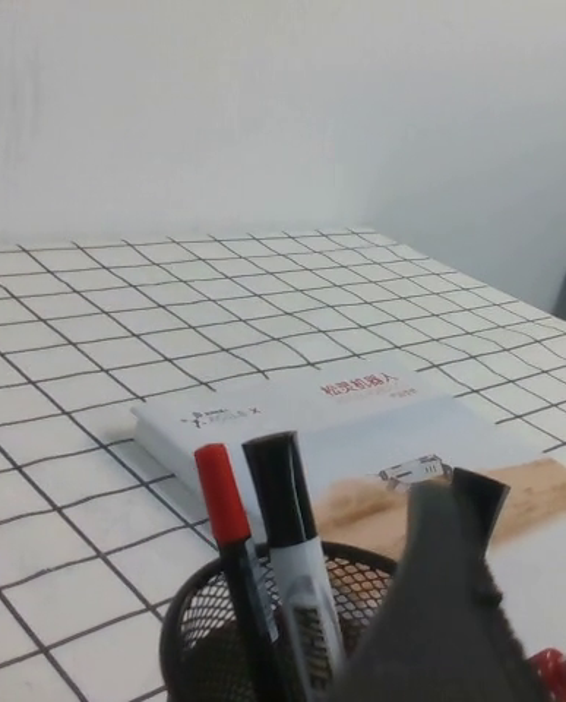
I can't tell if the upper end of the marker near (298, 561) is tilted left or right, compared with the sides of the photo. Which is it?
Left.

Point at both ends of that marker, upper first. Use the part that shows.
(269, 435) and (329, 696)

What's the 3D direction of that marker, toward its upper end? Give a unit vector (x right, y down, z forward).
x=-0.23, y=-0.97, z=0.08

